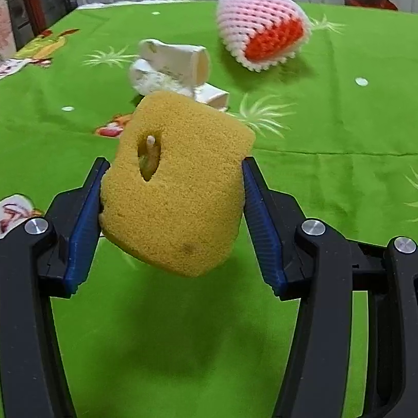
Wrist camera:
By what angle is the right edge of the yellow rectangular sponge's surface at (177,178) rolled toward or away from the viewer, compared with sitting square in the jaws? 5 degrees away
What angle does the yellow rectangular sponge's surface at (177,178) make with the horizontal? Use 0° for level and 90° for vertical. 28 degrees
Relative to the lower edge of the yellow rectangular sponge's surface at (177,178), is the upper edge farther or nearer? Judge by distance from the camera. farther
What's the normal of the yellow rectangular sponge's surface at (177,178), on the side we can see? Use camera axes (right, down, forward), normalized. [0.20, -0.17, -0.97]
